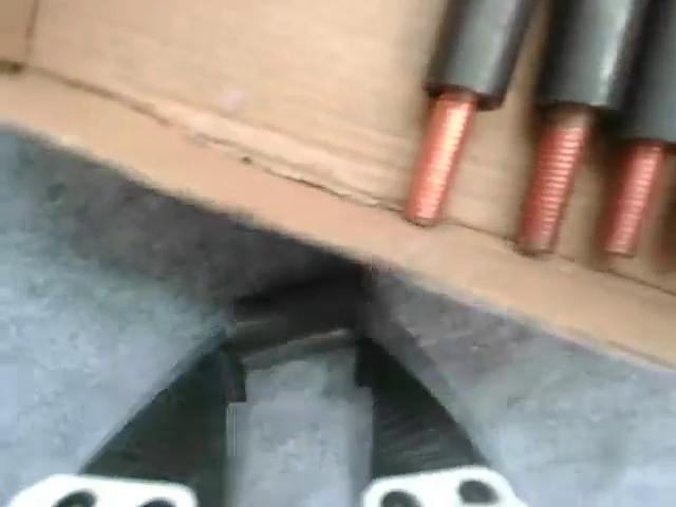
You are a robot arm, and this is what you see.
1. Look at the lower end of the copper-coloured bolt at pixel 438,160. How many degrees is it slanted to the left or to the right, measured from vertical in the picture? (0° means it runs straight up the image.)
To the left by 17 degrees
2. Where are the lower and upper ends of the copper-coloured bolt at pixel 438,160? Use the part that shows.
419,225 and 459,89
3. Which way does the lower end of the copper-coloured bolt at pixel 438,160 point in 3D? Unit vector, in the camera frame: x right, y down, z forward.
x=-0.27, y=0.96, z=0.08
